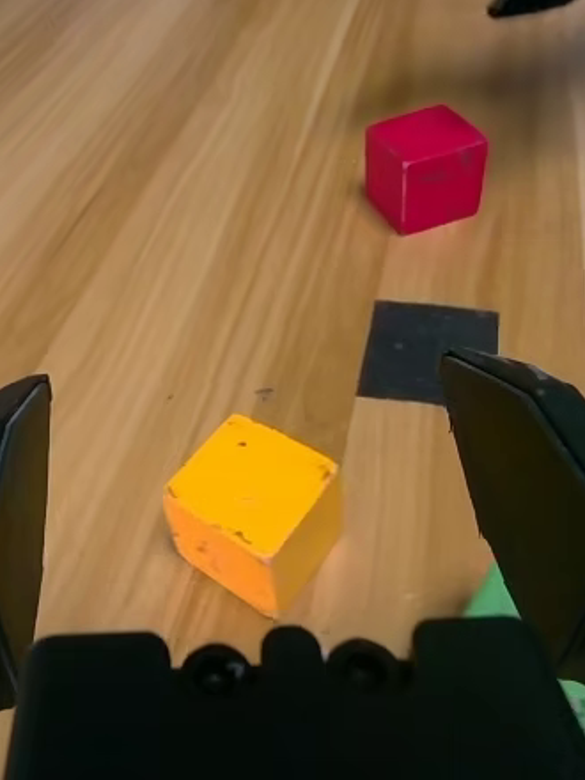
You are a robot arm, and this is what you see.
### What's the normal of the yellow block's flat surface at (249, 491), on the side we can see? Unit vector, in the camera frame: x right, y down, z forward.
(-0.04, -0.66, -0.75)

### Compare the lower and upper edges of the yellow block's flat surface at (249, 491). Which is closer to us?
the lower edge

